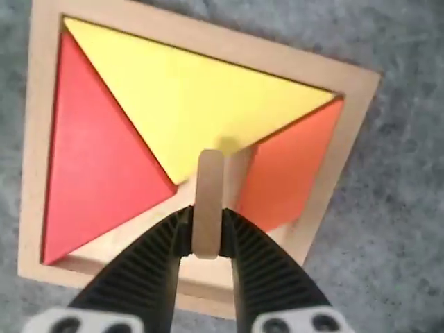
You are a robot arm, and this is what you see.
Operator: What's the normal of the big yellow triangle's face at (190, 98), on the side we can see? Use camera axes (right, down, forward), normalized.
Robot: x=-0.02, y=0.32, z=-0.95
